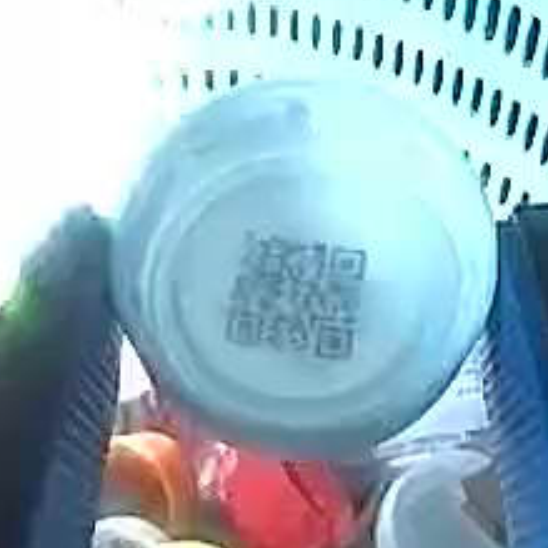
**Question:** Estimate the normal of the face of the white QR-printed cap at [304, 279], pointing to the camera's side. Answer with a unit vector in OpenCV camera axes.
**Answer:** x=-0.01, y=-0.19, z=-0.98

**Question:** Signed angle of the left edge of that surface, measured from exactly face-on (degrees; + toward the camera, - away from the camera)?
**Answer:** 0

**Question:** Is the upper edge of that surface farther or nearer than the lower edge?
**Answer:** Farther.

